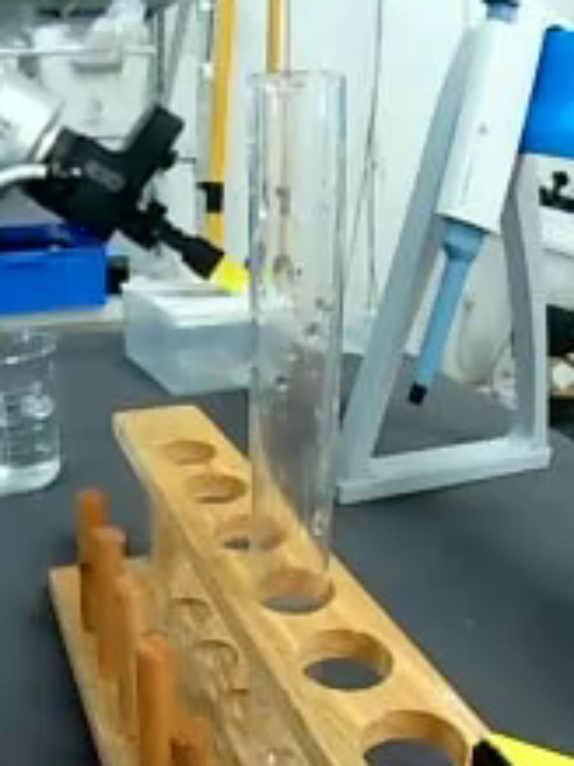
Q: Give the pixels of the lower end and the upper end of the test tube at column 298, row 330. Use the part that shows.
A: column 293, row 591 and column 297, row 71
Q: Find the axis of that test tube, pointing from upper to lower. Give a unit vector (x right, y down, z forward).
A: [-0.01, 0.94, 0.34]
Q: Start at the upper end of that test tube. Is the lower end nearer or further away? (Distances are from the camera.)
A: Further away
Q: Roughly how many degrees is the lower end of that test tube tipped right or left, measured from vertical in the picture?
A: 0°
